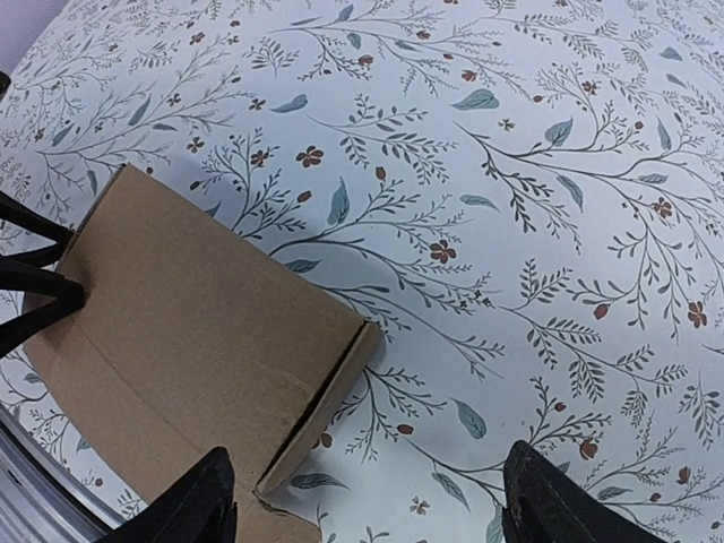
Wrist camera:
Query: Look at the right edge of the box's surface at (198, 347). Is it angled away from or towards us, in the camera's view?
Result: Towards us
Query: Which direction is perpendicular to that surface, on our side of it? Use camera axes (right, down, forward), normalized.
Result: [-0.10, -0.24, -0.97]
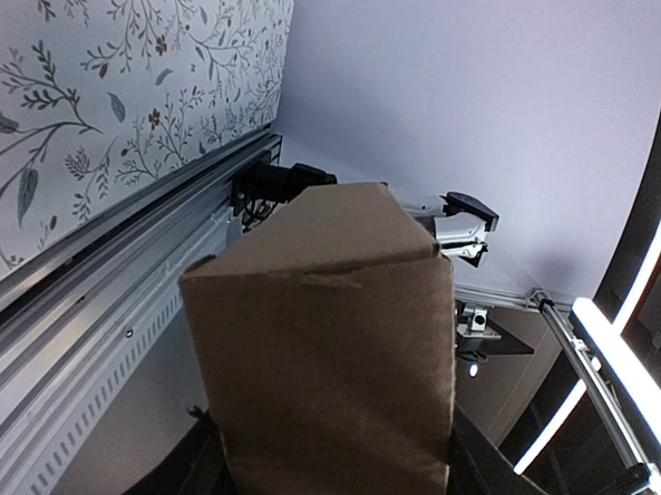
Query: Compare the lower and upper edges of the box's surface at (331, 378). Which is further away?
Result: The lower edge
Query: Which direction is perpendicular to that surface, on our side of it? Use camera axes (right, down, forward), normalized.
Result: [-0.02, 0.21, -0.98]
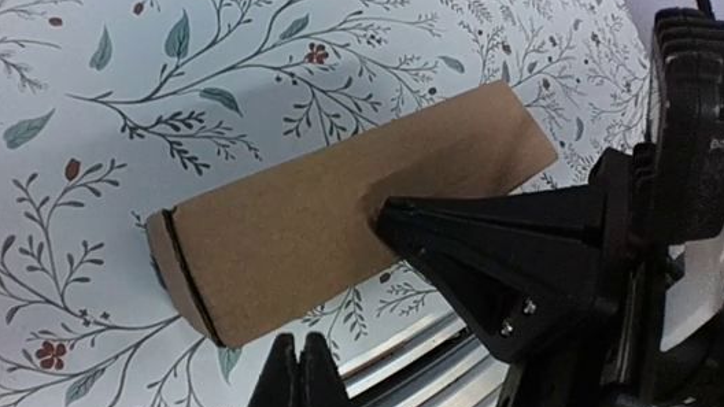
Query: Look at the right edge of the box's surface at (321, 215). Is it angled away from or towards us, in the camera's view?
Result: Away from us
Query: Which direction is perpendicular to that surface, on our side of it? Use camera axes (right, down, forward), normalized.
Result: [0.46, -0.19, -0.87]
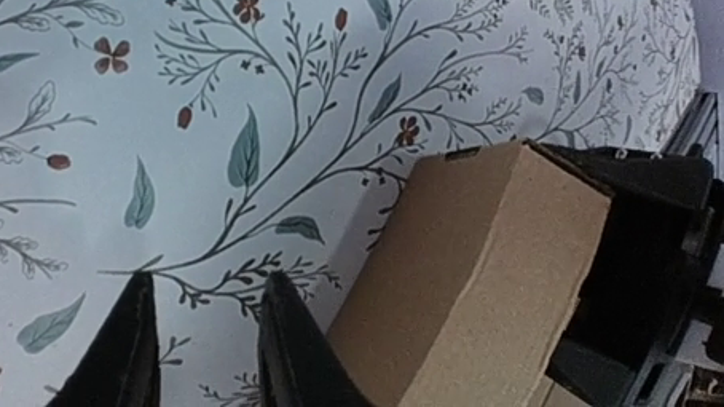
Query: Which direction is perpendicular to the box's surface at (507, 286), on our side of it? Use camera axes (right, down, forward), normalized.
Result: [0.30, 0.01, -0.95]
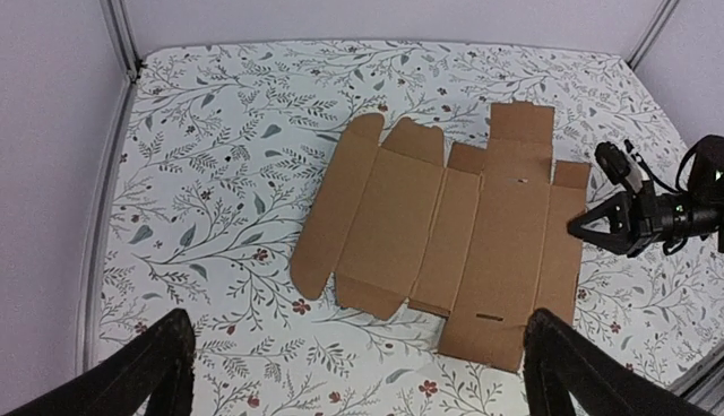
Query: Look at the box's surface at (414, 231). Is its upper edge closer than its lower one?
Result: Nope
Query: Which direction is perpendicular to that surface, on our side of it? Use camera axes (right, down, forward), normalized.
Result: [-0.01, -0.38, -0.93]
